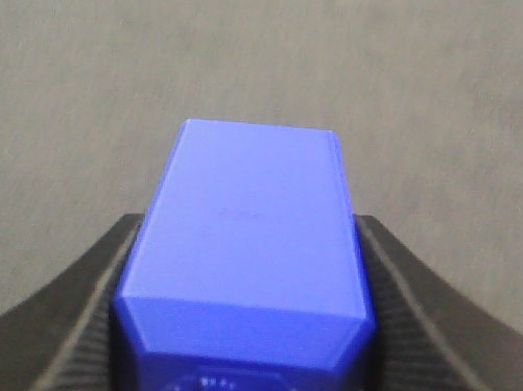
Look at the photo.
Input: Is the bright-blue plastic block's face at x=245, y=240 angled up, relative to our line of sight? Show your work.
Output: Normal (right, down, forward): (0.06, -0.84, -0.55)
Result: Yes
